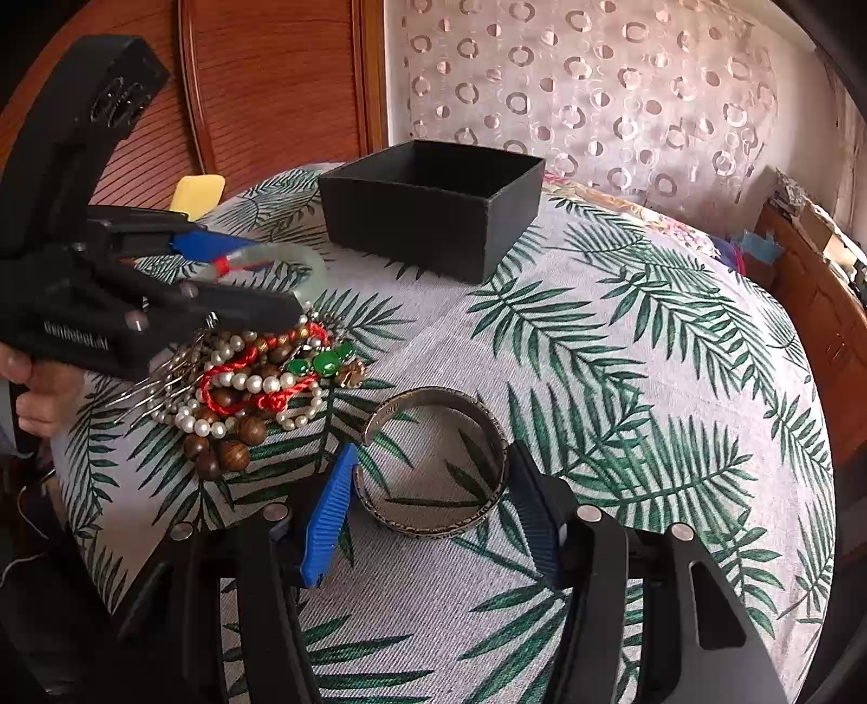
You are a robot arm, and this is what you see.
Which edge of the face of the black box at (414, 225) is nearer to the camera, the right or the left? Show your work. Normal (right, down, forward): [-0.51, 0.65, -0.57]
Result: the right edge
